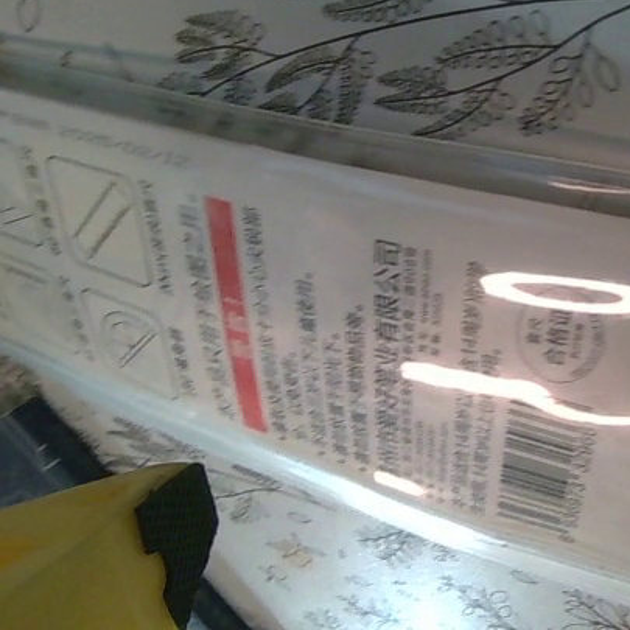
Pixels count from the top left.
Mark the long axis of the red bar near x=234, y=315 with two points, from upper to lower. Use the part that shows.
x=216, y=197 and x=253, y=434
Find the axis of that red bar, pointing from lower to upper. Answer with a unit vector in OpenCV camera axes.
(-0.08, -0.86, -0.51)
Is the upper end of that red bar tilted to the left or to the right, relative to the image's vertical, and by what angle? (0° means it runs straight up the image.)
9 degrees to the left
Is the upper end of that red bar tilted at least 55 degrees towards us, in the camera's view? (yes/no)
no
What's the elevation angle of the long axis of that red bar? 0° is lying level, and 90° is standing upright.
2 degrees
